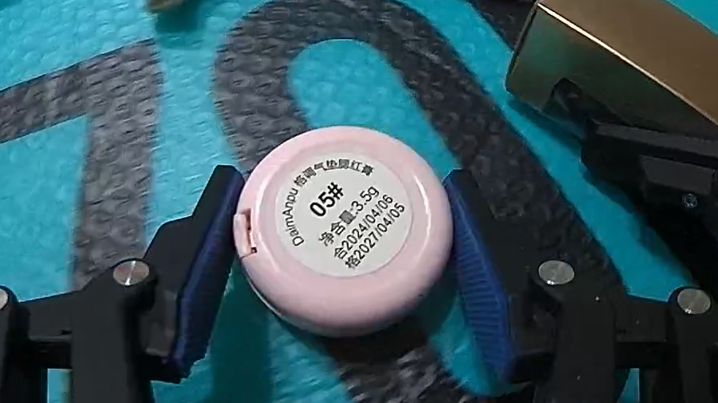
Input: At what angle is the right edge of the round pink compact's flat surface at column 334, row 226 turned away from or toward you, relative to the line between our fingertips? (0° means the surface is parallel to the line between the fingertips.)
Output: away by 1°
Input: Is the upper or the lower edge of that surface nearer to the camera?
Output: lower
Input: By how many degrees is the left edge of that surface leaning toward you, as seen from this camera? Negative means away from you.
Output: 1
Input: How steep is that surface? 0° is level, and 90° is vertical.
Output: 1°
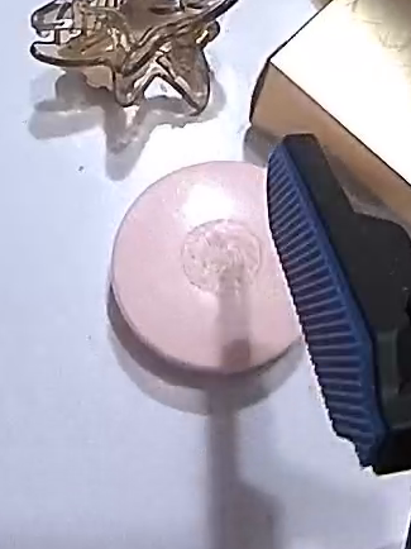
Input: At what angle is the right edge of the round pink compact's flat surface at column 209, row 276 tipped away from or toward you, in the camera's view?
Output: away by 3°
